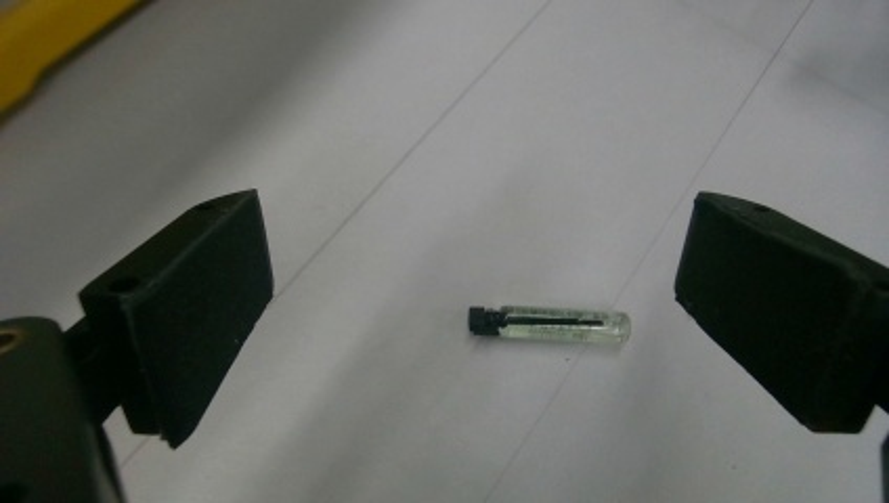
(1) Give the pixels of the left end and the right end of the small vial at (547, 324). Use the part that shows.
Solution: (470, 320) and (630, 328)
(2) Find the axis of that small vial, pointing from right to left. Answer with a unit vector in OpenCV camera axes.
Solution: [-1.00, -0.05, 0.00]
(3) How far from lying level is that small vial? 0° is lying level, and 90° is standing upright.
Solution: 1 deg
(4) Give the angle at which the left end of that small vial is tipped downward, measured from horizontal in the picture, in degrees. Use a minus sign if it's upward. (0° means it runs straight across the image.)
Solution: -3
